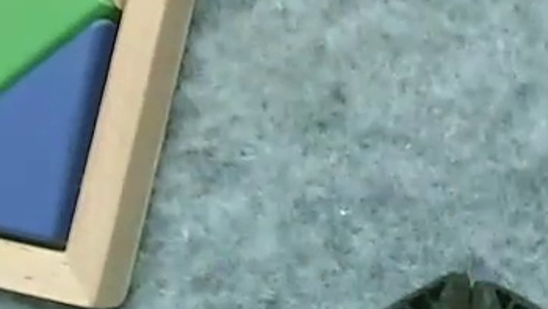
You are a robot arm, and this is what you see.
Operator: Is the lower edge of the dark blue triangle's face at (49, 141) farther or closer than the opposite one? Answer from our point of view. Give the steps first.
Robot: Normal (right, down, forward): x=-0.45, y=-0.14, z=-0.88
Result: closer
